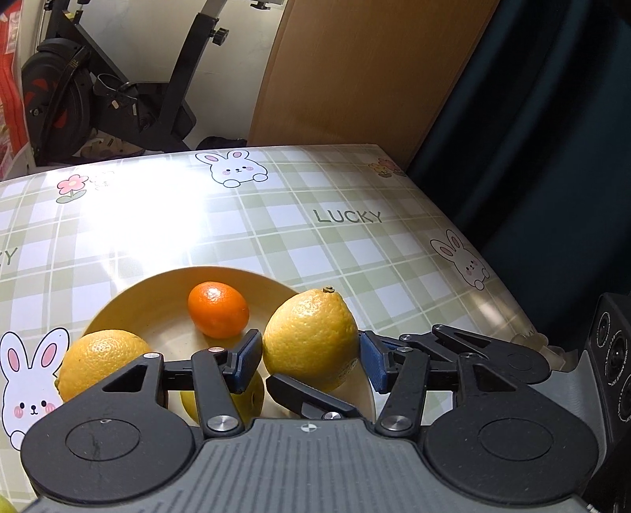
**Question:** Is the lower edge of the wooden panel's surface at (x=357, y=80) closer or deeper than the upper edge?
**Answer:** Deeper

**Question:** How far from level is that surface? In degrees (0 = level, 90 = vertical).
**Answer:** 89 degrees

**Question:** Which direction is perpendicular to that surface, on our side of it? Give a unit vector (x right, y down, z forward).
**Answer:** (-0.01, 0.75, -0.66)

